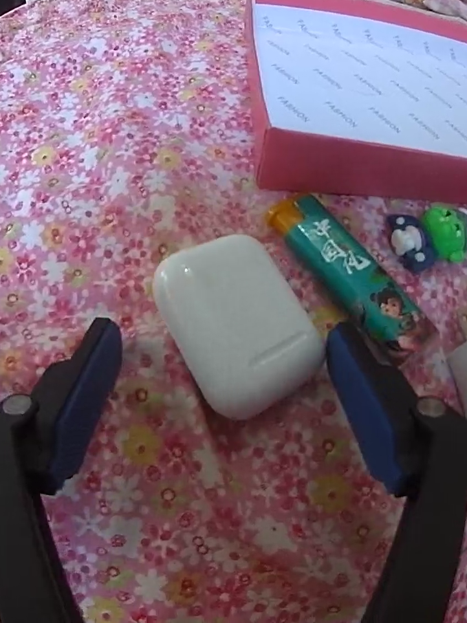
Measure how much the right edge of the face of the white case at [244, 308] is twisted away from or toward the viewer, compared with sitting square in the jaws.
6 deg away

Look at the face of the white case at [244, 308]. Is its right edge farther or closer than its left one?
Farther

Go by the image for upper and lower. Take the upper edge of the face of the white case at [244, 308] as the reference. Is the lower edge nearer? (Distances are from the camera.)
Yes

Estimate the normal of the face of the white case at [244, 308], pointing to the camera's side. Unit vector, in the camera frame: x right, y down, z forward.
(0.14, -0.35, -0.93)

